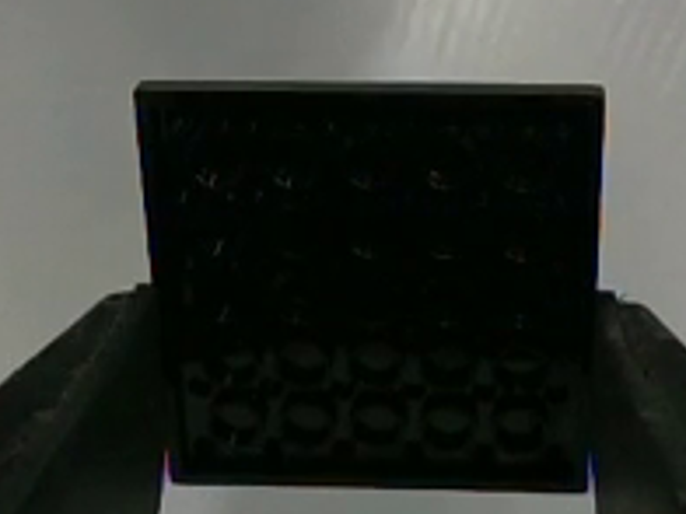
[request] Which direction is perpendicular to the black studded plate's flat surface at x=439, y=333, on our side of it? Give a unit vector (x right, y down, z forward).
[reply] [-0.10, 0.43, -0.90]
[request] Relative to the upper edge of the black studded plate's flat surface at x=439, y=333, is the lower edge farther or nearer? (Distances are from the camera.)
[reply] Farther.
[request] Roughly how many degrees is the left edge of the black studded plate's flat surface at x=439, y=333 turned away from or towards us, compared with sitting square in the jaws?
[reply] 2 degrees away from us.
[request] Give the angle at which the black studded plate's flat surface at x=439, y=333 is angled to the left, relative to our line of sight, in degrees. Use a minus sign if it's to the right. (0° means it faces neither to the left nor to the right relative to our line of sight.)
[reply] 2
